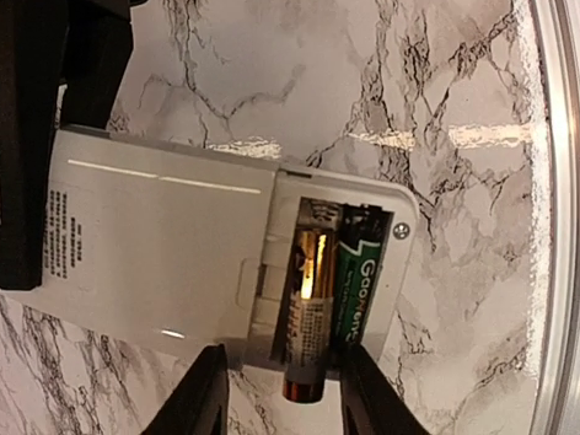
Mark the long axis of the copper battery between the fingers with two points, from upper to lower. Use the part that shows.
(318,201) and (302,402)

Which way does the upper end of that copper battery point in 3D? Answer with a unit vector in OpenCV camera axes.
(0.06, -0.99, -0.08)

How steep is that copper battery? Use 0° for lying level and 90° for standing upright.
7 deg

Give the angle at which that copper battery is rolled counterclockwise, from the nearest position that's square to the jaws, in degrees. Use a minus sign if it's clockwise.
-5

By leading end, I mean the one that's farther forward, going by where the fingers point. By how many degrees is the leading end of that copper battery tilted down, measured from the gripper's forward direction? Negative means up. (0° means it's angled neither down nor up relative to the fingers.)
-61

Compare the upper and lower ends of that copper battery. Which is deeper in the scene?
The lower end

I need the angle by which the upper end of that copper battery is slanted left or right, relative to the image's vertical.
Right by 4 deg

